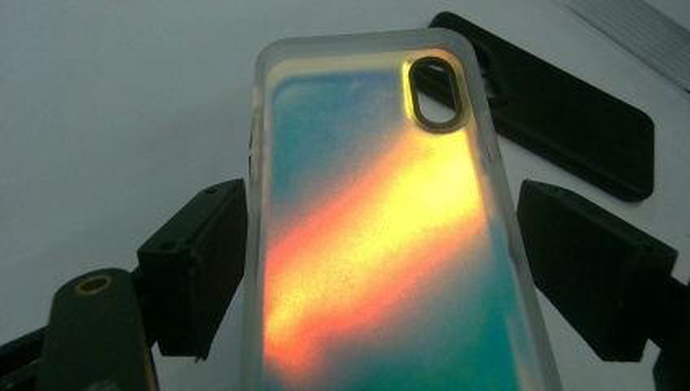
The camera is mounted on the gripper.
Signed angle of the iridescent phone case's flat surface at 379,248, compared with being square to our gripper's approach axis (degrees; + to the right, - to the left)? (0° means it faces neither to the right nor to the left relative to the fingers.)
1
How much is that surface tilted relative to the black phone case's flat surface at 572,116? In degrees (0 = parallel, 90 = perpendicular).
10 degrees.
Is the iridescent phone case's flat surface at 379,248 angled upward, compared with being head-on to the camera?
Yes.
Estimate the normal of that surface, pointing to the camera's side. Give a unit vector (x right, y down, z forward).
[0.02, -0.42, -0.91]
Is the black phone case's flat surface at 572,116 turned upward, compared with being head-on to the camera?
Yes.
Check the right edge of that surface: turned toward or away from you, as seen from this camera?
Away from me.
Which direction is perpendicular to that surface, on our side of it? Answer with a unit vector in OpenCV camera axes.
[0.19, -0.45, -0.88]
